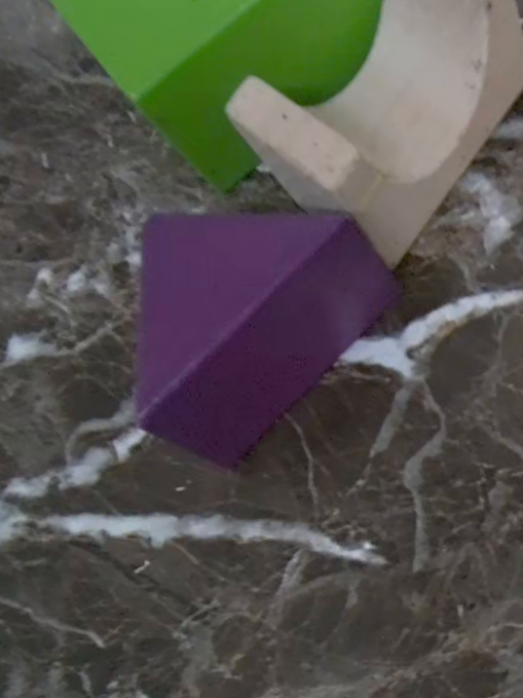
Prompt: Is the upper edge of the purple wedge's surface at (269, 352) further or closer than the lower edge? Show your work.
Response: Normal (right, down, forward): x=0.53, y=0.58, z=-0.62
Result: closer

